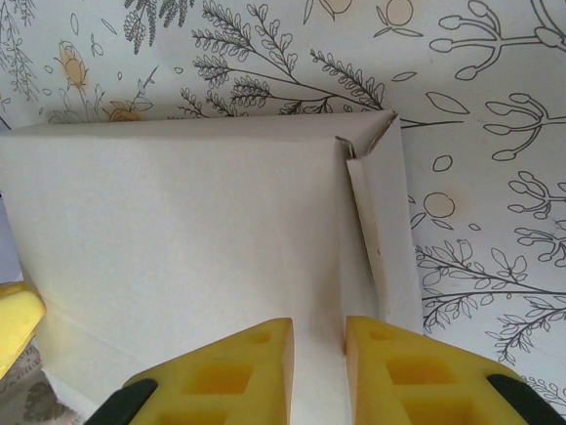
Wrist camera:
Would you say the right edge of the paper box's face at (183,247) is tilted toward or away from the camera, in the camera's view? toward the camera
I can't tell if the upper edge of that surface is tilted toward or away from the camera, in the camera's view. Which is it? toward the camera
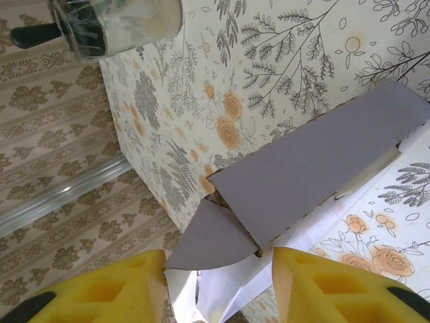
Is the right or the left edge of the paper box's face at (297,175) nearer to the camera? the left edge
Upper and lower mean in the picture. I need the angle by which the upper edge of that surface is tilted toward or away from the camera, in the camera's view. away from the camera by 33°
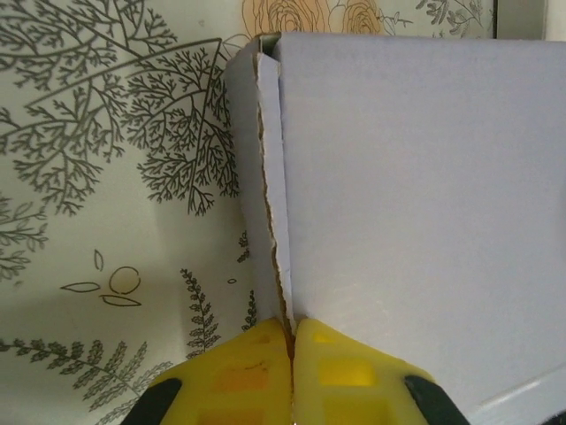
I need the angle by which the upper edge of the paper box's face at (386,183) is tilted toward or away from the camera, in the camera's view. toward the camera by 10°
